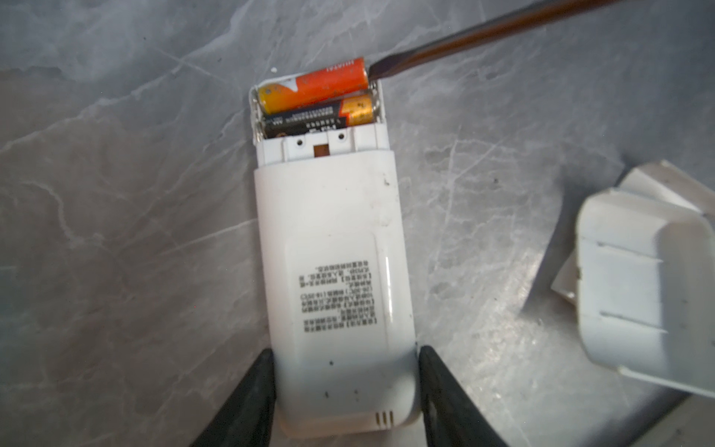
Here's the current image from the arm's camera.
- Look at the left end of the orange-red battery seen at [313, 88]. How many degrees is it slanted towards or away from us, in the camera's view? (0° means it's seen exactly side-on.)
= away by 6 degrees
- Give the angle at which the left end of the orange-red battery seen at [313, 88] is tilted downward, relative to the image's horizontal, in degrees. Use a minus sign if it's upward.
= 17
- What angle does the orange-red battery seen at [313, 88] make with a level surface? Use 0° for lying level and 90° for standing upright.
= 0 degrees
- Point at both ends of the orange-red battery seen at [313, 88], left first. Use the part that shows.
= [260, 104] and [366, 72]
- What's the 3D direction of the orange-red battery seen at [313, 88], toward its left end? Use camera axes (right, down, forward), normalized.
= [-0.97, 0.23, 0.05]
